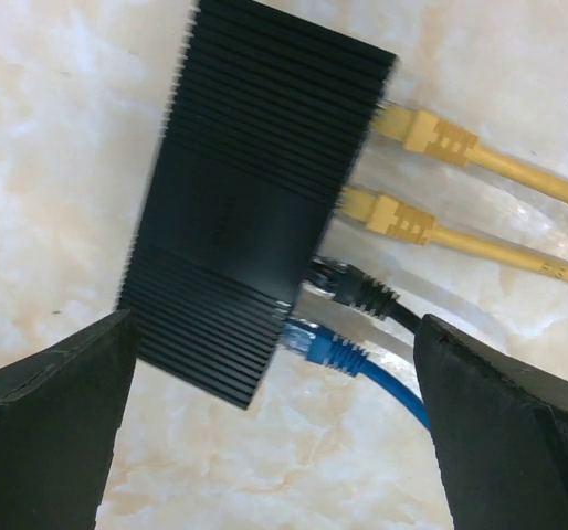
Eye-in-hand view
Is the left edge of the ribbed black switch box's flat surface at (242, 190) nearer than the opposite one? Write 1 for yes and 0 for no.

0

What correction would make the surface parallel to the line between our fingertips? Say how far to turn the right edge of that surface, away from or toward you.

Turn it away from me by 14°.

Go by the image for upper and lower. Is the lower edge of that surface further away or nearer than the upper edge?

Further away.

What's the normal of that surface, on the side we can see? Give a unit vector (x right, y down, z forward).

(-0.21, 0.30, -0.93)

